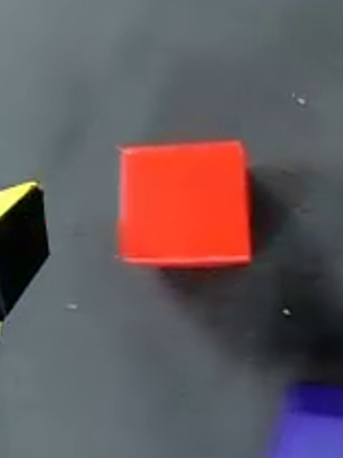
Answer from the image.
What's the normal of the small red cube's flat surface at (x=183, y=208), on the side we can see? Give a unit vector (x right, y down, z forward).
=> x=-0.23, y=-0.05, z=-0.97
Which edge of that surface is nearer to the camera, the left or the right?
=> the right edge
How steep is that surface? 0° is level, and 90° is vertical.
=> 3°
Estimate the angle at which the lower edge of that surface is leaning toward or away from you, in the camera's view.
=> toward me by 5°
